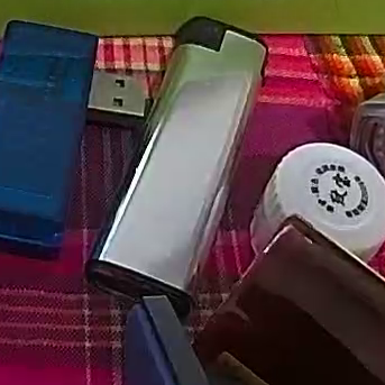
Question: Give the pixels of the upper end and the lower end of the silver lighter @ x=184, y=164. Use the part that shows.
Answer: x=226, y=25 and x=136, y=301

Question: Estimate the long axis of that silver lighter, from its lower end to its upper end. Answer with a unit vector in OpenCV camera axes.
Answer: [0.24, -0.77, 0.59]

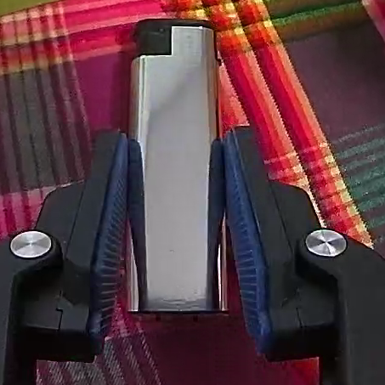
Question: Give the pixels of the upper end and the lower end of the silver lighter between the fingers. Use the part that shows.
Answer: x=175, y=19 and x=174, y=313

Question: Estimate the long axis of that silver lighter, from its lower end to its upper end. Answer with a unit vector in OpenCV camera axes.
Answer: [-0.01, -0.98, 0.22]

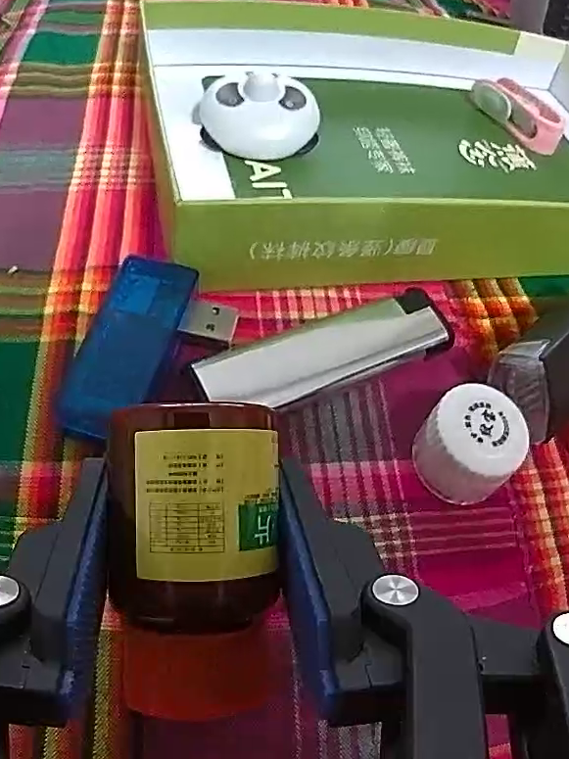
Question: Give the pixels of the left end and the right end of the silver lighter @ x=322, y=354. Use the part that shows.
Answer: x=197, y=393 and x=446, y=313

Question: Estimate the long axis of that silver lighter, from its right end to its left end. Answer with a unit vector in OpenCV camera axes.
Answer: [-0.89, 0.28, -0.36]

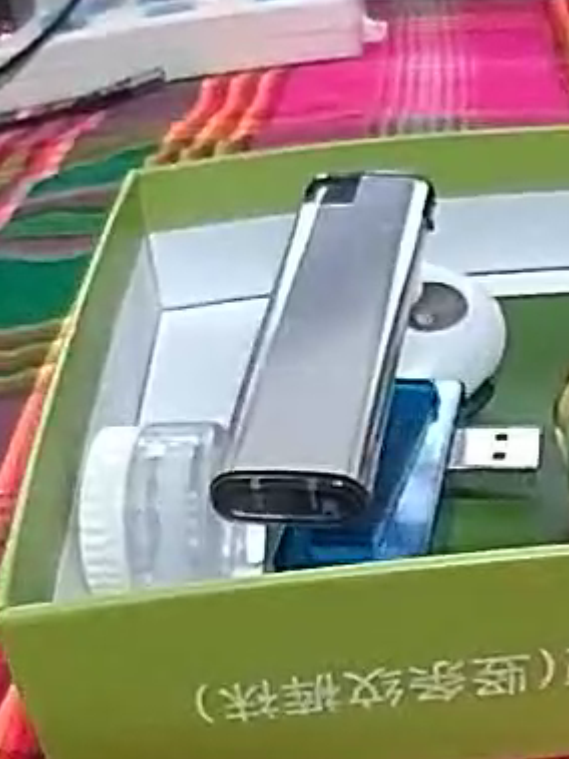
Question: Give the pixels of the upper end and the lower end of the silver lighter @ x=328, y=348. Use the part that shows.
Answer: x=368, y=165 and x=294, y=533

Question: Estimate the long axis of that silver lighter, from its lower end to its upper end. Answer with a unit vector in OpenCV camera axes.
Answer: [0.14, -0.69, 0.71]

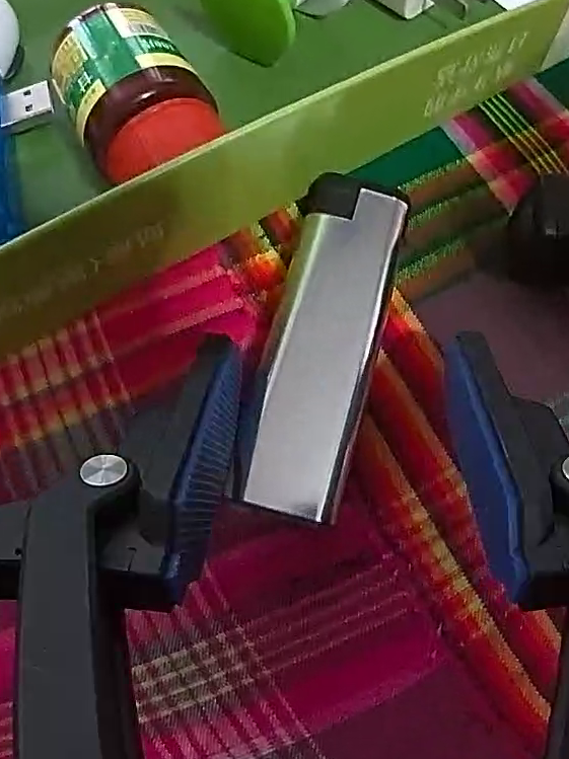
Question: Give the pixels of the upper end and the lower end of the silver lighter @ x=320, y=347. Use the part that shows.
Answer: x=363, y=180 and x=276, y=513

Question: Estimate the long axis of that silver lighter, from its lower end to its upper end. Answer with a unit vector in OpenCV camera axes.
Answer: [0.26, -0.93, 0.26]

